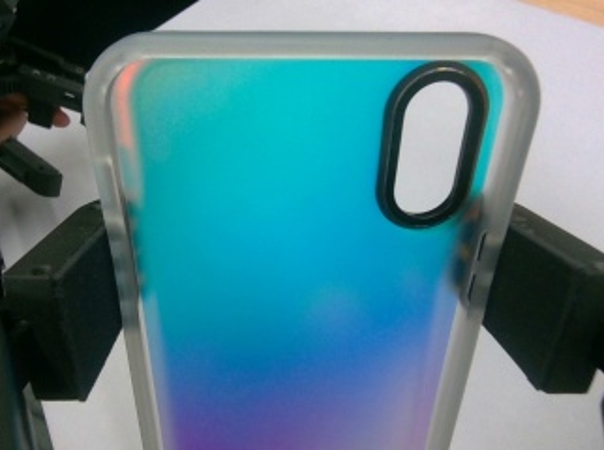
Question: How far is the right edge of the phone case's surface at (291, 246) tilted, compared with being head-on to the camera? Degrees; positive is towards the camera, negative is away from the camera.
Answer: -2

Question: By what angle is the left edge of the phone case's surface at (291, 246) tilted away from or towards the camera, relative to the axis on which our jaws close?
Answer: 1° away

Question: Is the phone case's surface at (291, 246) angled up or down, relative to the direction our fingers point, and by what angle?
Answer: 5° down

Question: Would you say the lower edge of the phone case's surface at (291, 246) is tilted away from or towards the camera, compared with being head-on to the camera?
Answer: Away

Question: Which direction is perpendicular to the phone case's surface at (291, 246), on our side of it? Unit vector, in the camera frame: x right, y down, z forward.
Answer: x=0.06, y=0.40, z=-0.92

